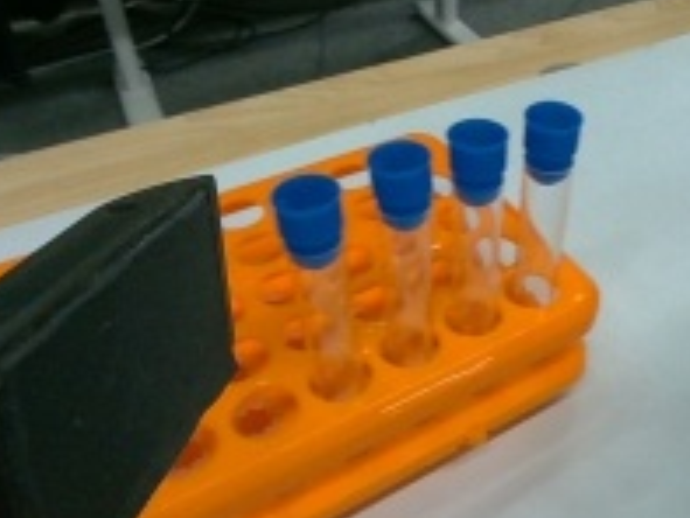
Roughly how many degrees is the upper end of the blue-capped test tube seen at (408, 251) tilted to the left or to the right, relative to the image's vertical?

4 degrees left

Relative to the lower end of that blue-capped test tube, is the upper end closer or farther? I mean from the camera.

closer

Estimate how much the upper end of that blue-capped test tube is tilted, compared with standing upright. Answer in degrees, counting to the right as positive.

0

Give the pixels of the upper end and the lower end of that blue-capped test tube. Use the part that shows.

(400, 141) and (417, 364)

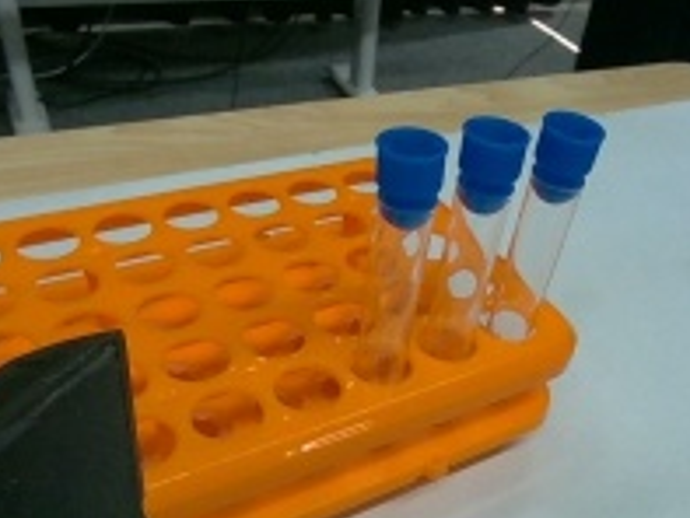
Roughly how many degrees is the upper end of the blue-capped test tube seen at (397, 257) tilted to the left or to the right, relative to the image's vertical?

8 degrees right

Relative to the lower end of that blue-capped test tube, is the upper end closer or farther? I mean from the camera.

closer

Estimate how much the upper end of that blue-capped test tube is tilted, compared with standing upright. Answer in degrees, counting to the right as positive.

0

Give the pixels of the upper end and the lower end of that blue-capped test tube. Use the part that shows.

(415, 127) and (379, 383)

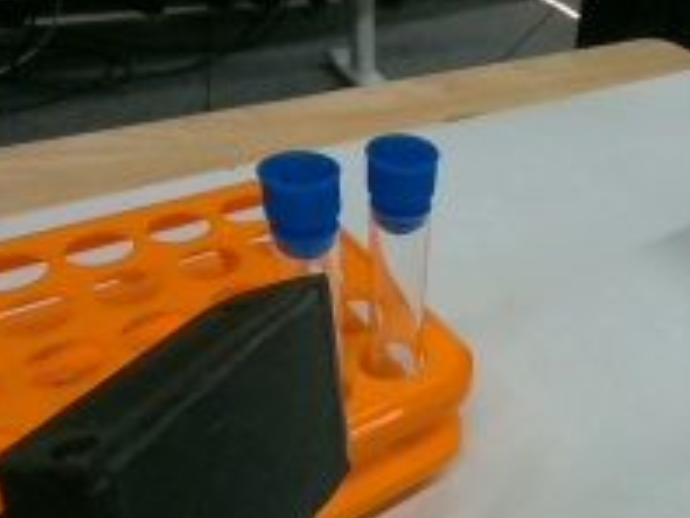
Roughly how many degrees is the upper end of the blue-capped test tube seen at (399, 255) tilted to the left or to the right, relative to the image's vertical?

3 degrees right

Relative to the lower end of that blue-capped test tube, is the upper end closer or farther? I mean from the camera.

closer

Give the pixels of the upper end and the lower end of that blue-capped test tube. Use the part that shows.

(404, 134) and (394, 376)

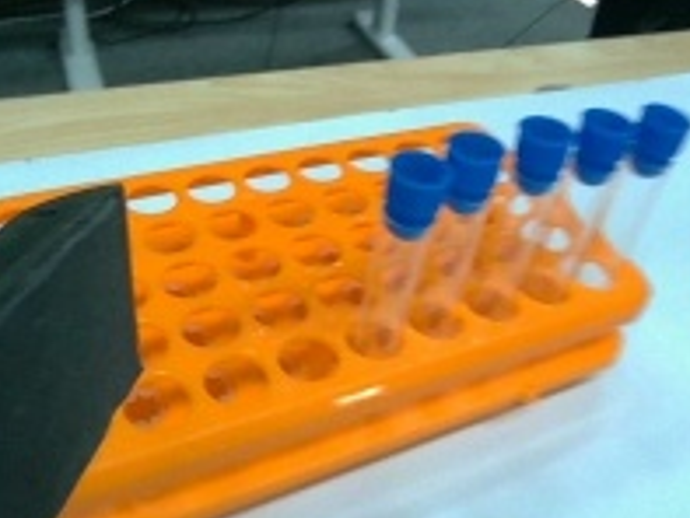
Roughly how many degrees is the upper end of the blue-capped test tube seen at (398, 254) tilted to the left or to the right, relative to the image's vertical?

15 degrees right

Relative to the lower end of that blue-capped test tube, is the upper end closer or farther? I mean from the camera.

closer

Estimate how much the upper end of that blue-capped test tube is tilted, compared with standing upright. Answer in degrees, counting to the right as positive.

3

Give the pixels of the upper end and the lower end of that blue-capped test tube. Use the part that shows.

(426, 153) and (370, 356)

